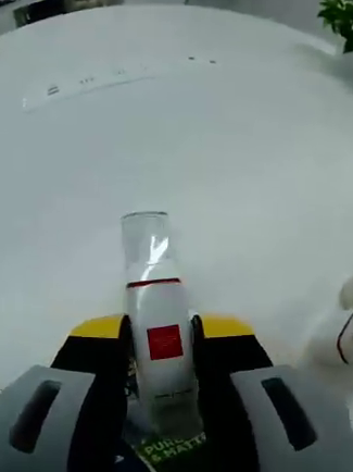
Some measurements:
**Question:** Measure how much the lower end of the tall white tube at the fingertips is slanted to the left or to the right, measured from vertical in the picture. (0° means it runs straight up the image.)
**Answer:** 8 deg right

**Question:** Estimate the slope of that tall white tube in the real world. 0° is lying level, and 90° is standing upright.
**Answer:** 8 deg

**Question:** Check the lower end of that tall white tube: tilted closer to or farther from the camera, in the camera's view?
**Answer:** closer

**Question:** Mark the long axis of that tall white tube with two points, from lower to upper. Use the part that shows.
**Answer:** <175, 439> and <143, 212>

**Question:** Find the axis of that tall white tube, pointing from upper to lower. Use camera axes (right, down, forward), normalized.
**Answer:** (0.17, 0.86, -0.49)

